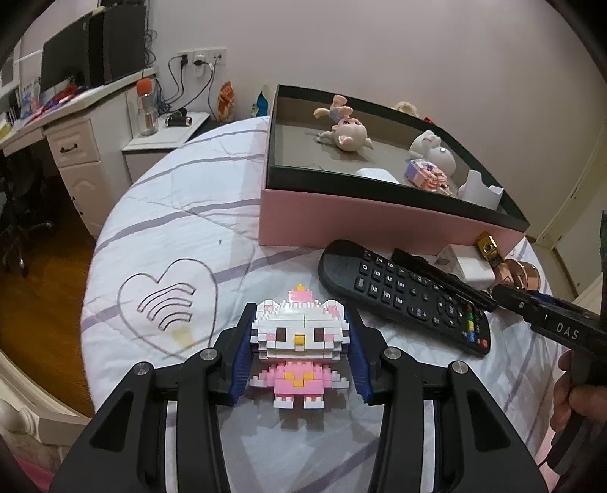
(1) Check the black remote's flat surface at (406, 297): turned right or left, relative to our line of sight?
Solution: right
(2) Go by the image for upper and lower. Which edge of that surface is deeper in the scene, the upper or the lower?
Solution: upper
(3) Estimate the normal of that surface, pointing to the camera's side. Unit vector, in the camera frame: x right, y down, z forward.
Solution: x=0.23, y=-0.64, z=-0.74
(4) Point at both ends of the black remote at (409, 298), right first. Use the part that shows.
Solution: (494, 341) and (321, 255)
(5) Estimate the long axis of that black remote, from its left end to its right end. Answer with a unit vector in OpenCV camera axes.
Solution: x=0.90, y=0.44, z=-0.09
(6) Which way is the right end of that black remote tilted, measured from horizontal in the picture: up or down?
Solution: down
